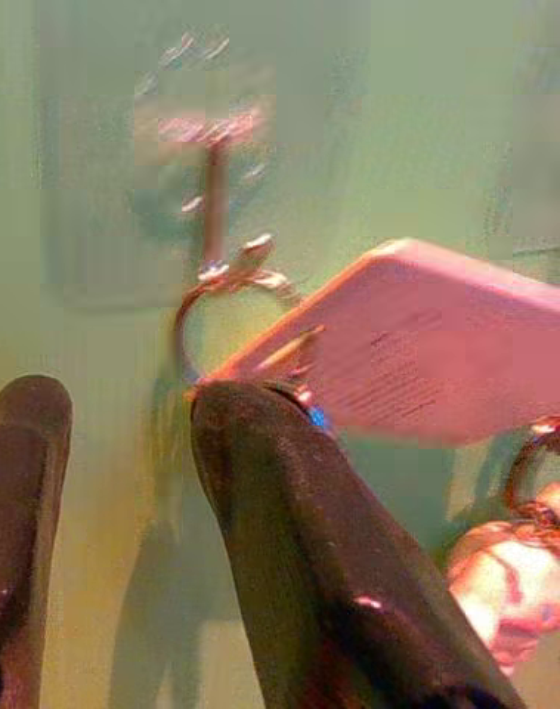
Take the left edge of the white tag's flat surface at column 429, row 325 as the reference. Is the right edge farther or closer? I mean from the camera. farther
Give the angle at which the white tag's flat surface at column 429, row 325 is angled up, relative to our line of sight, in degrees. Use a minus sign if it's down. -48
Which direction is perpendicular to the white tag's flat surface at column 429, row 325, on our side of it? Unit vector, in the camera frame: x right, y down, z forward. x=0.11, y=0.75, z=-0.65
